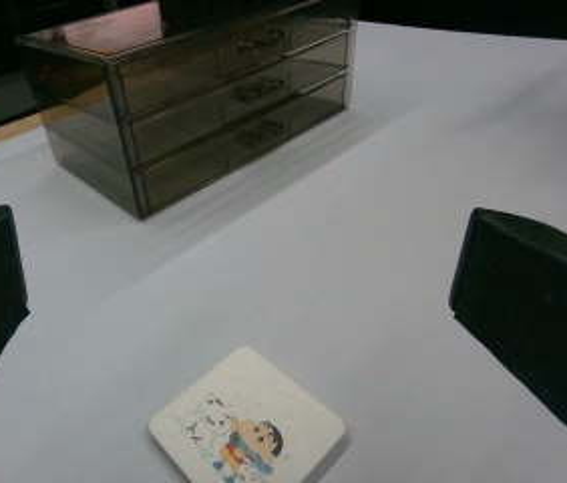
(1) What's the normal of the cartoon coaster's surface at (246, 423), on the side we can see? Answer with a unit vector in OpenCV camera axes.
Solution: x=0.01, y=-0.79, z=-0.62
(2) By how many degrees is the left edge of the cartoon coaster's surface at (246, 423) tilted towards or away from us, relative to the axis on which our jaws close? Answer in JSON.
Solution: {"direction": "away", "degrees": 6}
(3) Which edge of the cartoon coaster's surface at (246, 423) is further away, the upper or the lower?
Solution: Upper.
